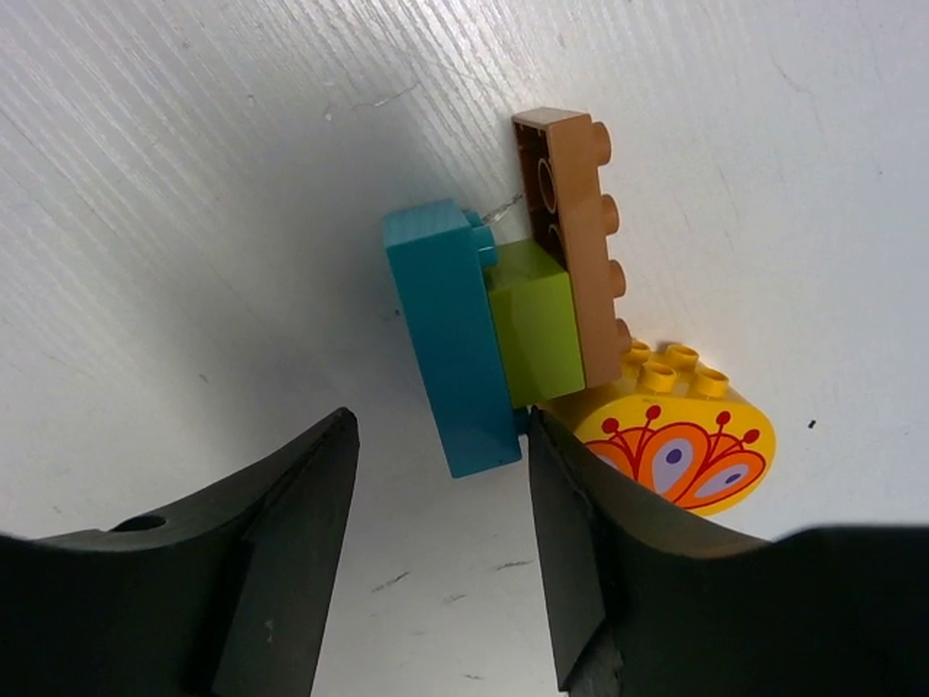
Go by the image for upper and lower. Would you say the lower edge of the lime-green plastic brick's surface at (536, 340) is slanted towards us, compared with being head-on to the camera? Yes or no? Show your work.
Normal (right, down, forward): (0.17, 0.40, -0.90)
Result: no

